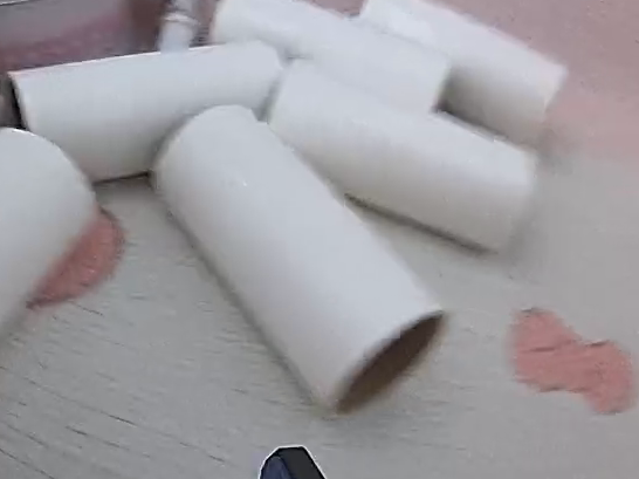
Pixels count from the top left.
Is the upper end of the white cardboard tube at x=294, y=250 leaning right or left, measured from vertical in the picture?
left

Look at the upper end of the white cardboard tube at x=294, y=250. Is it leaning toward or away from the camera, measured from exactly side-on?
away

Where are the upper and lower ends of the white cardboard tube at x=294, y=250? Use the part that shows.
x=186, y=125 and x=396, y=379

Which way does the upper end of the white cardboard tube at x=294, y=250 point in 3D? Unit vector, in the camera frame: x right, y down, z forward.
x=-0.60, y=-0.68, z=0.42

